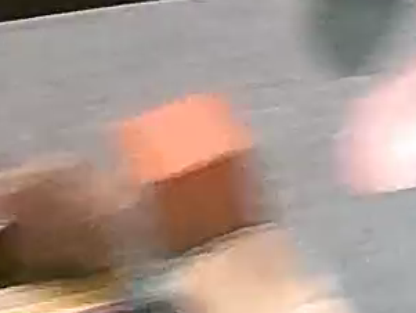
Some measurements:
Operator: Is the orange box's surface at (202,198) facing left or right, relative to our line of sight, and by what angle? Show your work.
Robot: Normal (right, down, forward): x=0.40, y=0.40, z=-0.83
Result: right by 26 degrees
